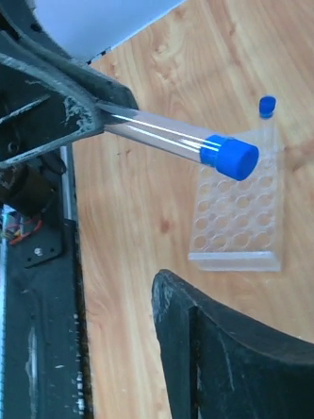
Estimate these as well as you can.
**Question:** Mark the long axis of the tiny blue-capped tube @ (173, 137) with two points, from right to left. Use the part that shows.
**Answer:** (256, 164) and (95, 112)

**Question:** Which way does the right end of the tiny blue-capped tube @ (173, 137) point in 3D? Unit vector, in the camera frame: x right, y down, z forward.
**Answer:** [0.73, 0.38, -0.57]

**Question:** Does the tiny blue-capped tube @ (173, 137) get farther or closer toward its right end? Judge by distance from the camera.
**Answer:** Closer.

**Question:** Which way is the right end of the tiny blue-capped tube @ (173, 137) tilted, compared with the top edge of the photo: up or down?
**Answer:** Down.

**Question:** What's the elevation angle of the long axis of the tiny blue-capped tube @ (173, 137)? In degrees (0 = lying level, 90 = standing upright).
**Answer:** 2 degrees.

